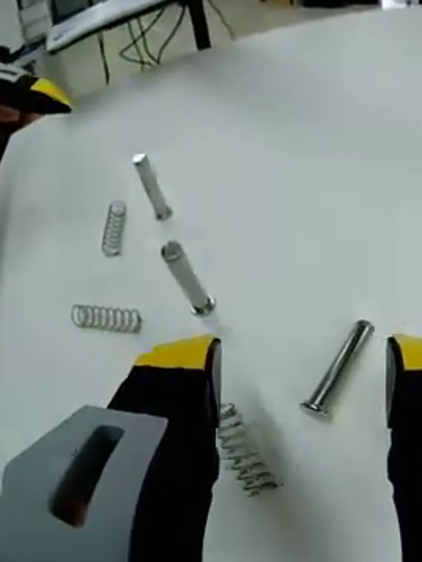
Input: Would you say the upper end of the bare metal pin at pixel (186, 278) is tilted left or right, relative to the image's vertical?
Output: Left.
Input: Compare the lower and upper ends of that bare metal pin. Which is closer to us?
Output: Upper.
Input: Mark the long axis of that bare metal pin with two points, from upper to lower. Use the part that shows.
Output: (166, 243) and (208, 313)
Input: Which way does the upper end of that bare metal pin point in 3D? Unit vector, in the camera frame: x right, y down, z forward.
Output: x=-0.27, y=-0.55, z=-0.79
